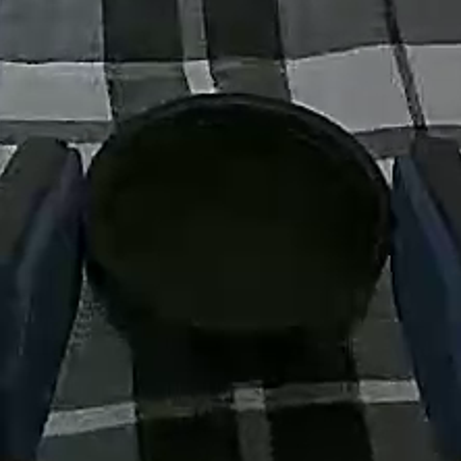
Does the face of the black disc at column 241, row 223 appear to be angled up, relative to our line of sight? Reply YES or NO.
YES

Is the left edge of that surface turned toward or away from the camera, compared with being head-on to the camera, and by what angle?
0 degrees.

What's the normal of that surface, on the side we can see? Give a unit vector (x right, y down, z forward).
[0.00, -0.33, -0.95]

